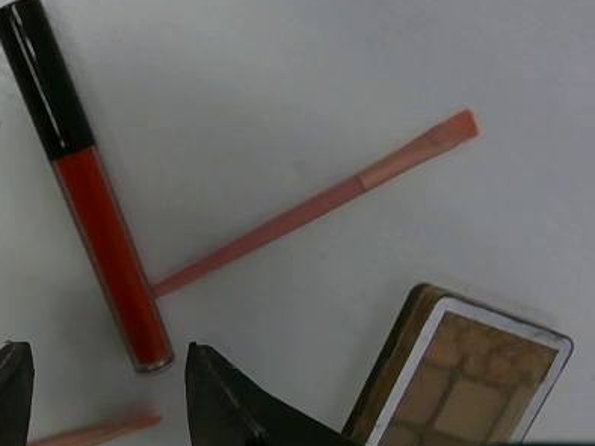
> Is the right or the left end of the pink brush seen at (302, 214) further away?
The right end
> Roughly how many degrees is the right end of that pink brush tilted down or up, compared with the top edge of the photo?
Up by 28°
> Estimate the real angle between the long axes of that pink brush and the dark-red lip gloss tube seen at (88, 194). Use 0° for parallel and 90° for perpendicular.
83°
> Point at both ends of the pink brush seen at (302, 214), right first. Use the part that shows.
(476, 120) and (154, 294)
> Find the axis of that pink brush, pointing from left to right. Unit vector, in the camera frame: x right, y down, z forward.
(0.85, -0.47, 0.26)
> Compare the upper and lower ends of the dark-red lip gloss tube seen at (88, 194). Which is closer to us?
The upper end
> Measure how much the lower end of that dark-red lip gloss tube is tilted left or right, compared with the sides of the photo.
Right by 21°
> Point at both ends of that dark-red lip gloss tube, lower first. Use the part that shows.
(158, 372) and (13, 2)
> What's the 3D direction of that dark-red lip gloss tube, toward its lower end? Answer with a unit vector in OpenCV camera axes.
(0.25, 0.91, 0.34)
